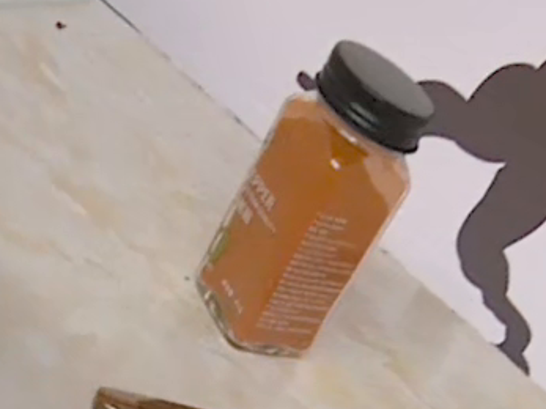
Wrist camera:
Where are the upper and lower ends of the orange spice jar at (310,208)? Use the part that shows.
(390,61) and (236,345)
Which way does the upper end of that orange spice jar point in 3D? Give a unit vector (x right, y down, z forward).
(0.47, -0.81, -0.35)
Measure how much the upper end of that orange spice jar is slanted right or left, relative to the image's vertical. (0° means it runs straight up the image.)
28° right
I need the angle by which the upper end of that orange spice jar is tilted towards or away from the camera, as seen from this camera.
20° towards
